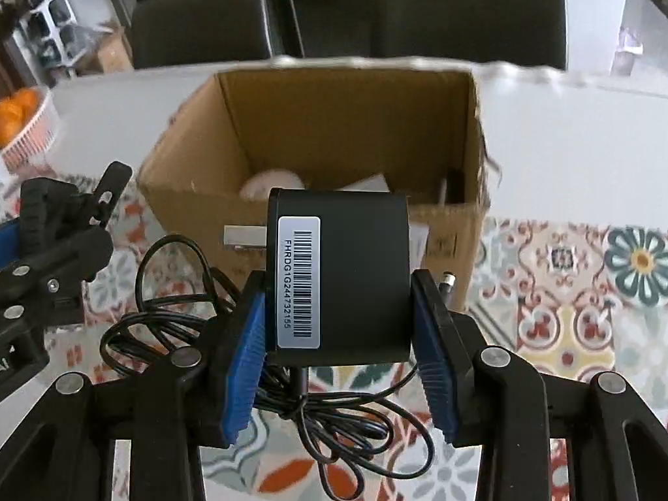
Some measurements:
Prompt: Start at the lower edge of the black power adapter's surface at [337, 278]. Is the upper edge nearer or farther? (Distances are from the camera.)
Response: farther

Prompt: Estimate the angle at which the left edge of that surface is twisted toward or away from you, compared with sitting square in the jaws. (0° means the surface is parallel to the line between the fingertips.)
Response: toward by 2°

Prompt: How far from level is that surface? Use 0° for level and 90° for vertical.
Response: 23°

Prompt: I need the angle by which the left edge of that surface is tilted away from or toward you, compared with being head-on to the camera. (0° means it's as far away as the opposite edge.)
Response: toward by 2°

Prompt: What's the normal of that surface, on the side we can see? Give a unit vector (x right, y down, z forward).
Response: [0.02, -0.23, -0.97]

